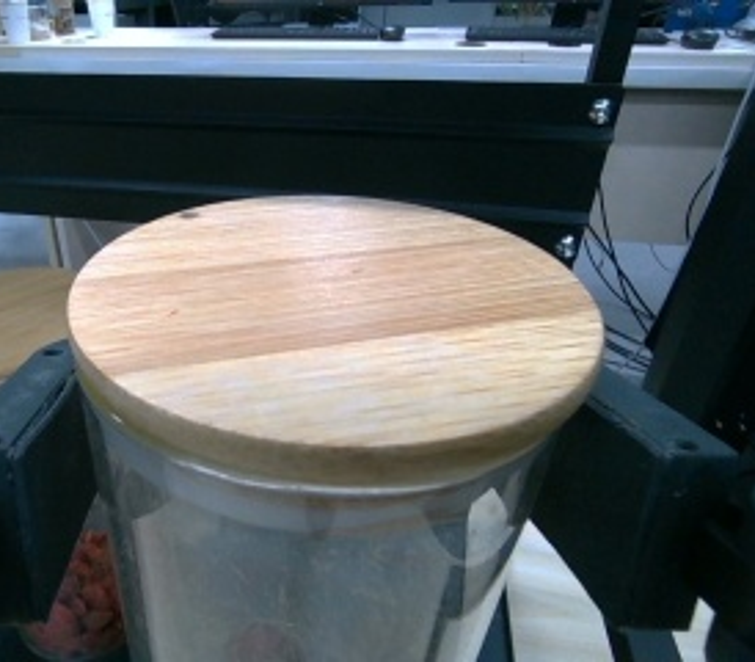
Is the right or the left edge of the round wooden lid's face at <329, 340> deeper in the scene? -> right
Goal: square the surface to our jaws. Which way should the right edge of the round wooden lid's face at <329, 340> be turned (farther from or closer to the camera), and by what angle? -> 0 degrees
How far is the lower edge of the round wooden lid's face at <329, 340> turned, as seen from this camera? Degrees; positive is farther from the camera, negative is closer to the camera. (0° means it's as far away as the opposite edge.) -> -56
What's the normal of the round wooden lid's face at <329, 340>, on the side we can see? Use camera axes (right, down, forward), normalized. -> (0.12, -0.84, -0.53)
